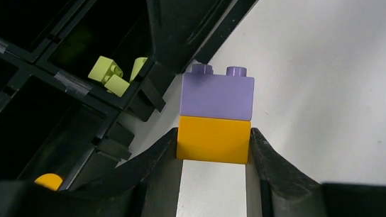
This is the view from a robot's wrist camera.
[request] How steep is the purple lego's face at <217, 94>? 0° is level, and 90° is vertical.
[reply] 24 deg.
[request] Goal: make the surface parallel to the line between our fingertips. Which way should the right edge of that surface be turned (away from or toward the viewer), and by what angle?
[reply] Turn it toward the viewer by 1 deg.
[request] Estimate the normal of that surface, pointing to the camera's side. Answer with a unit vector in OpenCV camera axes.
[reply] x=-0.10, y=0.04, z=-0.99
